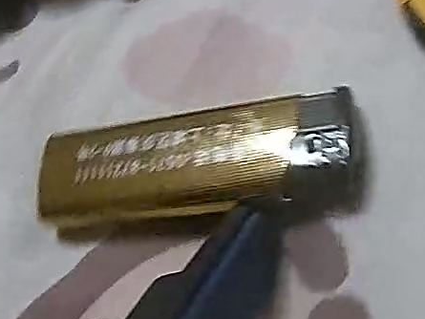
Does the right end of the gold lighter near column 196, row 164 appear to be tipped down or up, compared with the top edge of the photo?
up
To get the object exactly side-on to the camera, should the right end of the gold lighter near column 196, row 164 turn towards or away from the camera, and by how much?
turn it 25° away from the camera
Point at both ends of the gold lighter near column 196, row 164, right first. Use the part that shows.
column 360, row 136 and column 34, row 188
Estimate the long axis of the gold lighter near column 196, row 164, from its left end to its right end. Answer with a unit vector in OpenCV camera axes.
x=0.92, y=-0.16, z=-0.36
